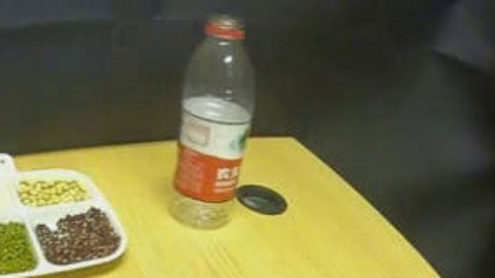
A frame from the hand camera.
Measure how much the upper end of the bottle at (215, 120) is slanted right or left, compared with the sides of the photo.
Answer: 8 degrees right
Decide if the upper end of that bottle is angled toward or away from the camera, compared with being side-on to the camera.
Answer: toward the camera
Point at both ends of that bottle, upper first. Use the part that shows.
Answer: (225, 15) and (196, 228)
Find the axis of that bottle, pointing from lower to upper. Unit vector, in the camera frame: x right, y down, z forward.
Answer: (0.20, -0.95, -0.23)
